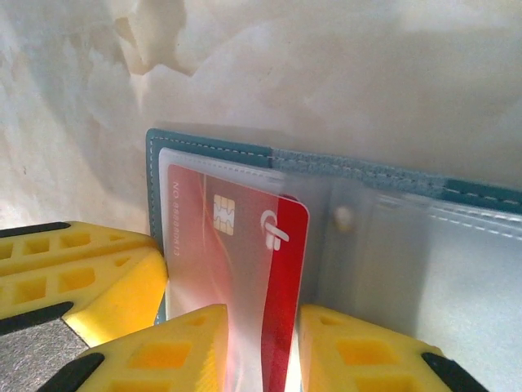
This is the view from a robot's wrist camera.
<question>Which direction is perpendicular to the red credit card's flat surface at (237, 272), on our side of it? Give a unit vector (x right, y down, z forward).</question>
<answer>(-0.59, 0.20, -0.78)</answer>
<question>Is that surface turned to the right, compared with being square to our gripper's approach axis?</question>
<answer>no</answer>
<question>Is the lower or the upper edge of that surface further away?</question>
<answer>lower</answer>
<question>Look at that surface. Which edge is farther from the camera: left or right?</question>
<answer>left</answer>
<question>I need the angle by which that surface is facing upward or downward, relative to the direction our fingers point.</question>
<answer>11 degrees up</answer>
